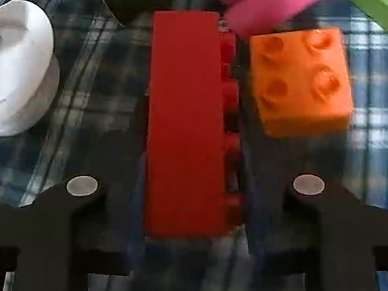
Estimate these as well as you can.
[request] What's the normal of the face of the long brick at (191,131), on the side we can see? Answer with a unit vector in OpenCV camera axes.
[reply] [-0.03, -0.27, -0.96]
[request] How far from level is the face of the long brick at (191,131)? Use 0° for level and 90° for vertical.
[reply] 12°.
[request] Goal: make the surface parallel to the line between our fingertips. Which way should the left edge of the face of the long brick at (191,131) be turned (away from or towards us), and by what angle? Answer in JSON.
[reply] {"turn": "towards", "degrees": 1}
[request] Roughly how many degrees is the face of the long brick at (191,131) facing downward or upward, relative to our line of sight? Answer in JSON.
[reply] {"direction": "up", "degrees": 18}
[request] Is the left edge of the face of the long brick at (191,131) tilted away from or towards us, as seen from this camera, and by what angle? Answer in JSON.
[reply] {"direction": "away", "degrees": 2}
